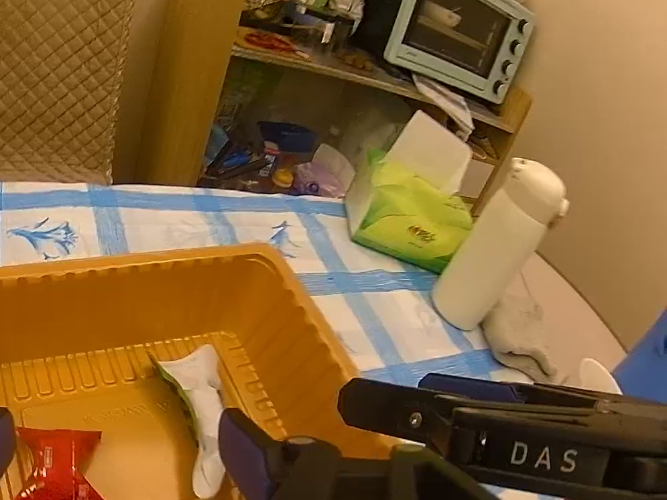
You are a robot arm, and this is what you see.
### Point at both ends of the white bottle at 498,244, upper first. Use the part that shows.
540,162 and 450,323

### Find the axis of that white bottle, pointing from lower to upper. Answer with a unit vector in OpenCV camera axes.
(0.35, -0.78, -0.52)

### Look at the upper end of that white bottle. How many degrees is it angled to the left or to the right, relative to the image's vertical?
29 deg right.

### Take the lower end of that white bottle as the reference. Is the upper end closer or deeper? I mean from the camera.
Closer.

